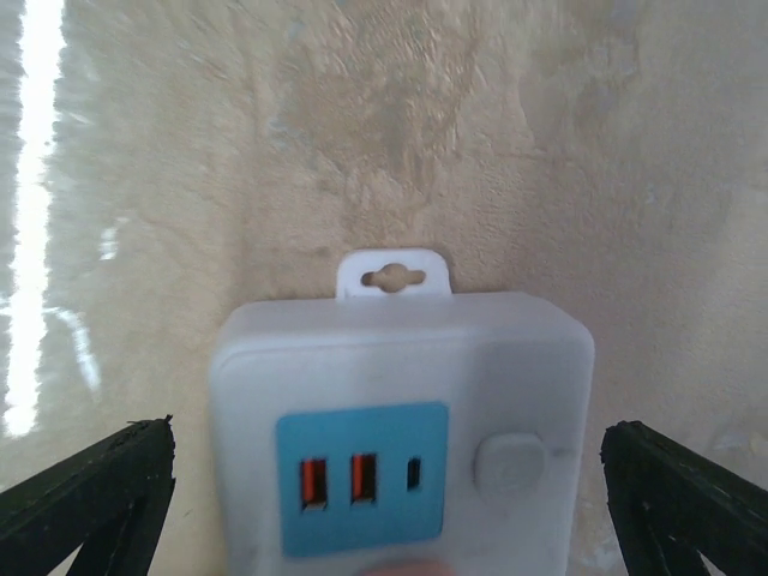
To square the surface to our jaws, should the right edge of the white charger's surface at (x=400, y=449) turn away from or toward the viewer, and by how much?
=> Turn it toward the viewer by 11°
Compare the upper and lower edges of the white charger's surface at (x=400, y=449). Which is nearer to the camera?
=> The upper edge
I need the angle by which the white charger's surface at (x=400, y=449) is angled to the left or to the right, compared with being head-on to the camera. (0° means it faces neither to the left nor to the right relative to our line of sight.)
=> To the right by 14°
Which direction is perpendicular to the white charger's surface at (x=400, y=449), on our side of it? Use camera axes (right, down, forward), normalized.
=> x=0.18, y=0.24, z=-0.96
